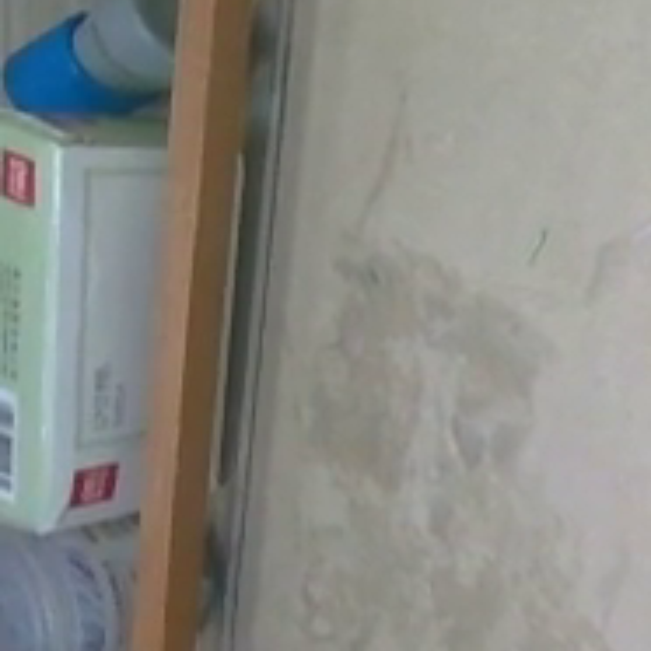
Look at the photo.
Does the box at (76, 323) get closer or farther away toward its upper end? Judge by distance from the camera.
Closer.

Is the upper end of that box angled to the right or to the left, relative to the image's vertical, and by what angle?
Right by 4°.

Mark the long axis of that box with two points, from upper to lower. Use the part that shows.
(90, 115) and (63, 530)

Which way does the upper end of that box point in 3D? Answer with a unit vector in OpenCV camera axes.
[0.12, -0.95, -0.29]

